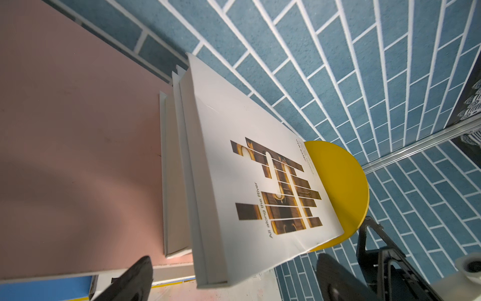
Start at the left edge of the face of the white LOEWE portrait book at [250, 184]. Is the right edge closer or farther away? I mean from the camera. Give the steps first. Normal (right, down, forward): (0.72, -0.51, -0.48)
Result: farther away
